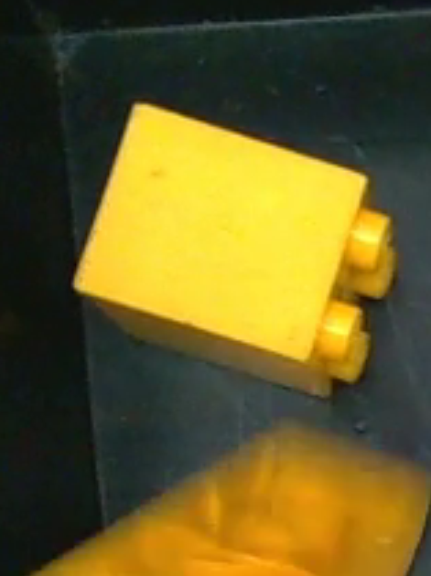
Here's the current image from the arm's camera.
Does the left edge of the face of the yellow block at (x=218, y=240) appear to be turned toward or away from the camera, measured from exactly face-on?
Away from the camera
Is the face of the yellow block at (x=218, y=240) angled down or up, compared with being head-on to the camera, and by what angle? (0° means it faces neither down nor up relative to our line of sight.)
17 degrees up
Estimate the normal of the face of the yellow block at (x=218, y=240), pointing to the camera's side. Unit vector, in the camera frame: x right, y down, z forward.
[-0.17, -0.25, -0.95]
